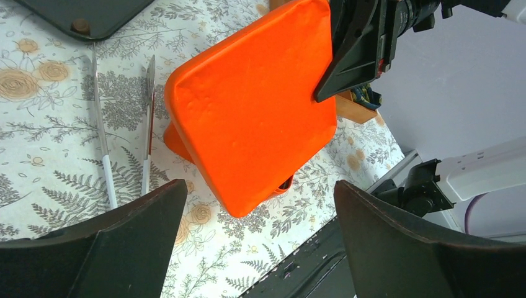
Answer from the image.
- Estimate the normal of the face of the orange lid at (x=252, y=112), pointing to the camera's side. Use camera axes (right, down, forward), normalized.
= (0.64, 0.40, -0.65)
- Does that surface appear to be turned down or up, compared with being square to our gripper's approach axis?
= up
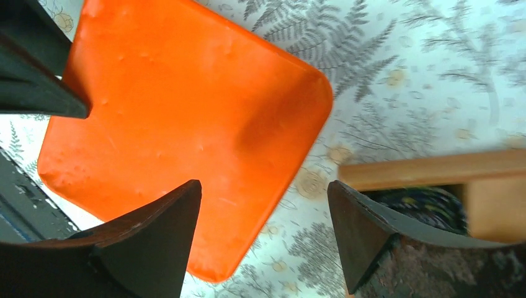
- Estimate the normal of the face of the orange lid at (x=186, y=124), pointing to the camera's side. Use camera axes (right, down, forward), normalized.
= (-0.14, 0.19, -0.97)
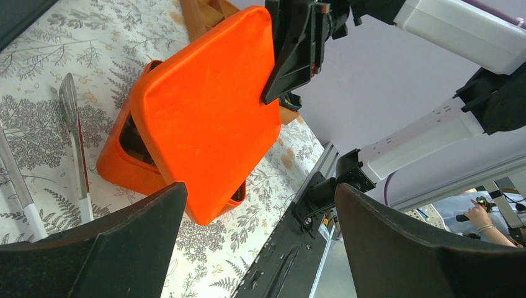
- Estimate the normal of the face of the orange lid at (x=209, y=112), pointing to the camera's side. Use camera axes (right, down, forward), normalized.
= (0.85, 0.29, -0.44)
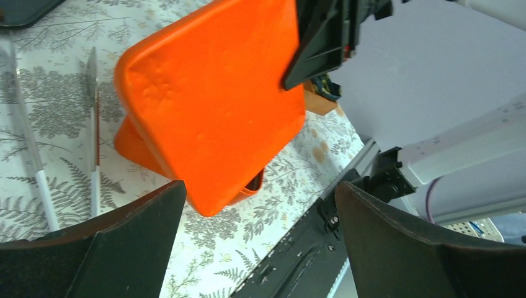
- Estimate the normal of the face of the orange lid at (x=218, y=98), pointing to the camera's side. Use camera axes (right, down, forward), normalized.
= (0.74, 0.36, -0.57)
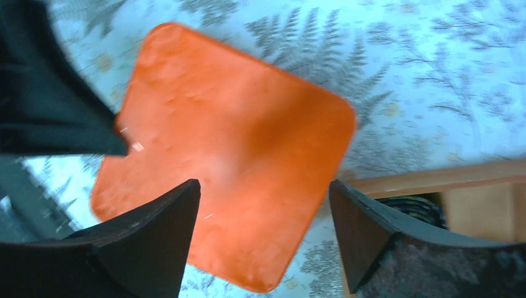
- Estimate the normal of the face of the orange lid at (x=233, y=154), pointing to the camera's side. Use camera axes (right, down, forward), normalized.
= (-0.07, 0.11, -0.99)
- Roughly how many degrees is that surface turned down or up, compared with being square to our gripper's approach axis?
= up by 43°
